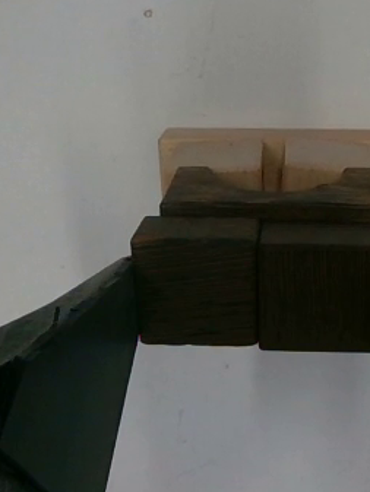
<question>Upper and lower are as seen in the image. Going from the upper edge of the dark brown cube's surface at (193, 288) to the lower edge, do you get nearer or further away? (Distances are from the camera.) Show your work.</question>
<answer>Normal (right, down, forward): x=-0.17, y=0.37, z=-0.91
Result: Further away</answer>
